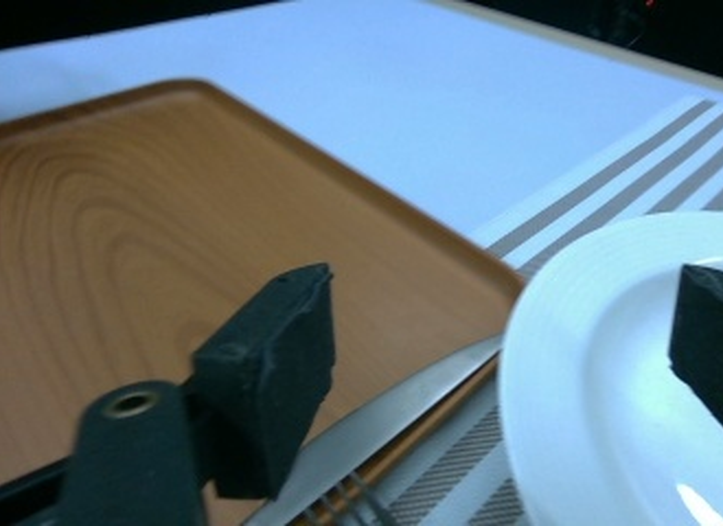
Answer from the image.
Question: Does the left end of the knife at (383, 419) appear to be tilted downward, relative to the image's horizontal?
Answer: yes

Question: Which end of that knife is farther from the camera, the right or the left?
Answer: the right end

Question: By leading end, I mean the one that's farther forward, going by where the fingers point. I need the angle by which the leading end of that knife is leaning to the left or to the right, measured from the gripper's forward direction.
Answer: 51° to the right

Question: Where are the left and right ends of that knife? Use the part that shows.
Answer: (246, 522) and (498, 333)

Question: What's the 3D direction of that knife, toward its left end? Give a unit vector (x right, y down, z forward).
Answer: x=-0.83, y=0.45, z=-0.34

